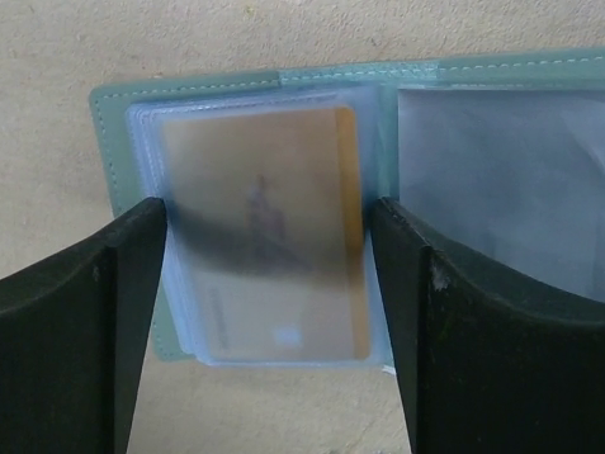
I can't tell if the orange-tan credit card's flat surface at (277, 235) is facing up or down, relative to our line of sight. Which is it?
Down.
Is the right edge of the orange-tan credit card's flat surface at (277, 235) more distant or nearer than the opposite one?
Nearer.
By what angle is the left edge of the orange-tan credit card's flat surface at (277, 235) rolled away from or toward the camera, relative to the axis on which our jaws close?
Away from the camera by 9 degrees.
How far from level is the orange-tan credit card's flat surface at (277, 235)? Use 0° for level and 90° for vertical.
1 degree.
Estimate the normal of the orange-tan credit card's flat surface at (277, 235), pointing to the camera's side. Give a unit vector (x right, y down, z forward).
(-0.10, 0.47, -0.87)
